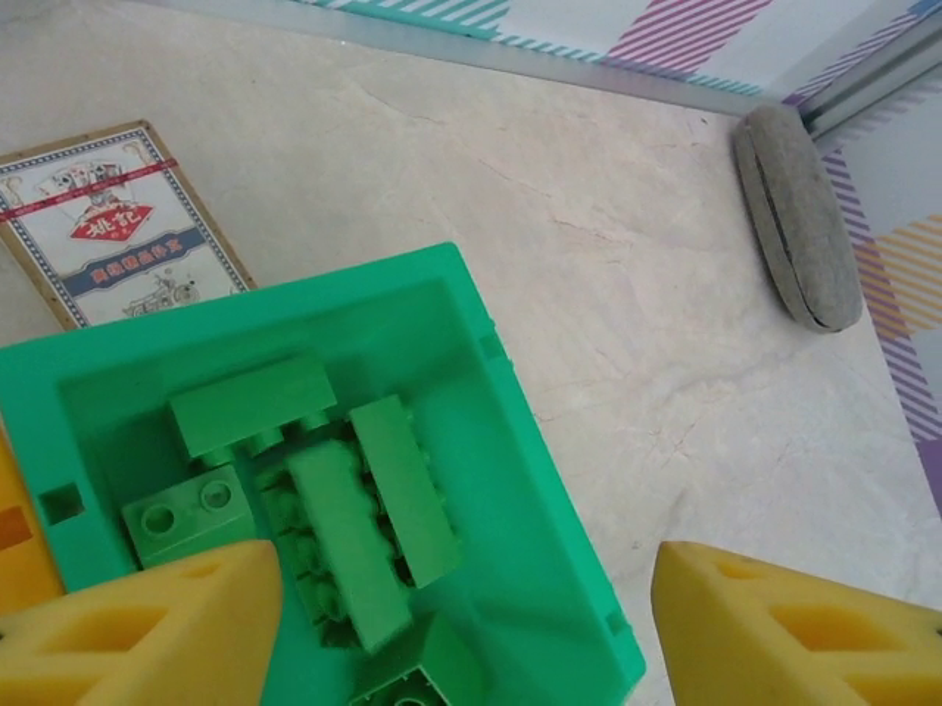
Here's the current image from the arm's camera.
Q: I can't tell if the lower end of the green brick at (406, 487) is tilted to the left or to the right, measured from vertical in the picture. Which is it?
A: Right
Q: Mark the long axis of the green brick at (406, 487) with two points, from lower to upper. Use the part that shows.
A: (441, 577) and (373, 401)
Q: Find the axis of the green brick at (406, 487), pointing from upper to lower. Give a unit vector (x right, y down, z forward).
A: [0.37, 0.92, -0.09]
